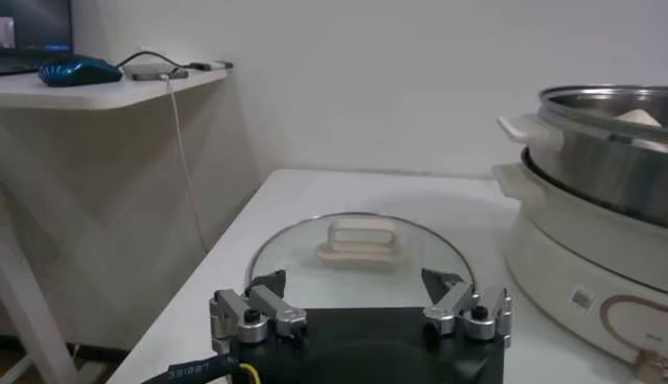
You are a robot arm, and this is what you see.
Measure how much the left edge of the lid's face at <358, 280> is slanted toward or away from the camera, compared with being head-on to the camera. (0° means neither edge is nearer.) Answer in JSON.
{"direction": "toward", "degrees": 3}

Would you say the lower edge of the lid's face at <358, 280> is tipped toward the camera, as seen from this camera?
Yep.

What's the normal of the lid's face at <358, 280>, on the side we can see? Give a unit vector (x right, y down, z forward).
x=0.00, y=-0.90, z=-0.44

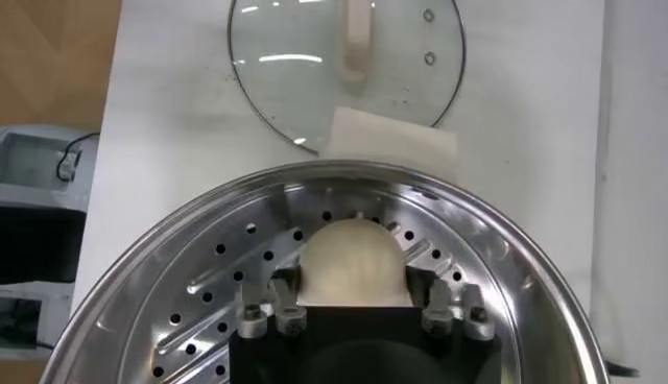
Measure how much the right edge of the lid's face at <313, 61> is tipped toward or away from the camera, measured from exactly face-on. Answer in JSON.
{"direction": "away", "degrees": 3}

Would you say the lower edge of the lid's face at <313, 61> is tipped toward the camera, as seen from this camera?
Yep.

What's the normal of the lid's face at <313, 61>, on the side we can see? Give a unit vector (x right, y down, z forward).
x=0.10, y=-0.07, z=-0.99

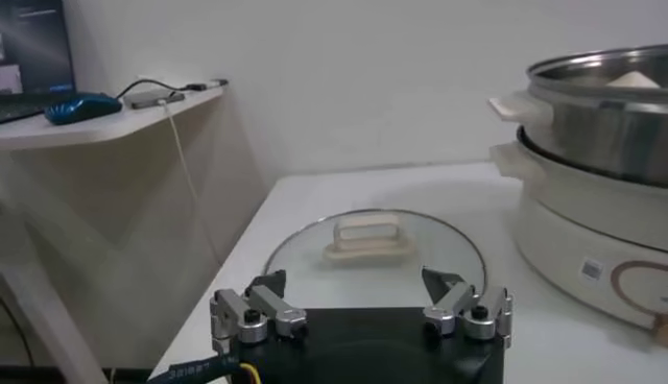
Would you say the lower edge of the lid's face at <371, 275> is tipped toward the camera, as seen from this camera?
Yep.

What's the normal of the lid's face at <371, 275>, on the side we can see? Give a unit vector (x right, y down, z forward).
x=-0.12, y=-0.89, z=-0.43

